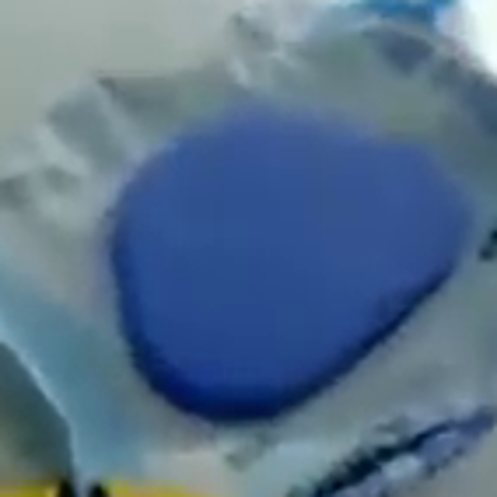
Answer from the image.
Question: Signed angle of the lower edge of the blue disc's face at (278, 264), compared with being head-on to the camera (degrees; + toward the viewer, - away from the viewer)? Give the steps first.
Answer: Normal (right, down, forward): (0.30, -0.53, -0.79)
Result: 33

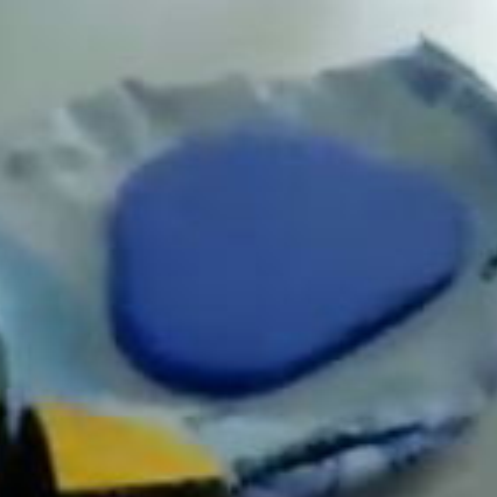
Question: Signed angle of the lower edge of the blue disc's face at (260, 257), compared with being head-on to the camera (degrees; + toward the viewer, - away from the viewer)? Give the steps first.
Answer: Normal (right, down, forward): (0.37, -0.57, -0.74)
Result: 37

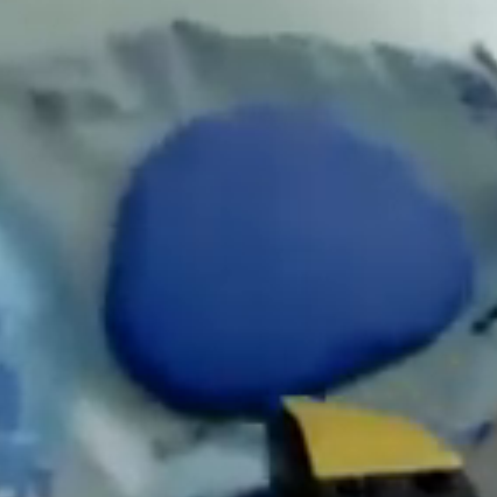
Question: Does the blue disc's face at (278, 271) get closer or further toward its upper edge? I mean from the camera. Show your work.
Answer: Normal (right, down, forward): (0.49, -0.41, -0.77)
Result: further

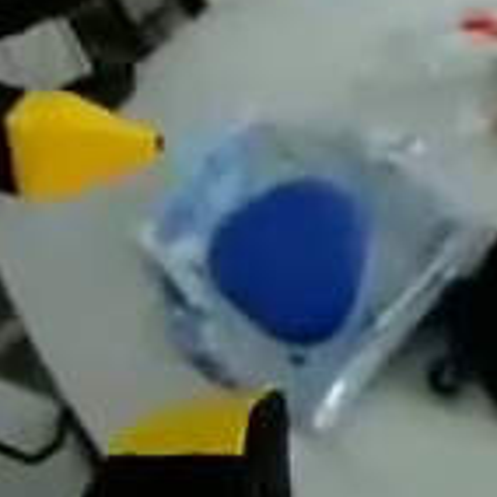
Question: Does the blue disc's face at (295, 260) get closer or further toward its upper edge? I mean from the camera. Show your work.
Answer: Normal (right, down, forward): (-0.58, -0.58, -0.57)
Result: further

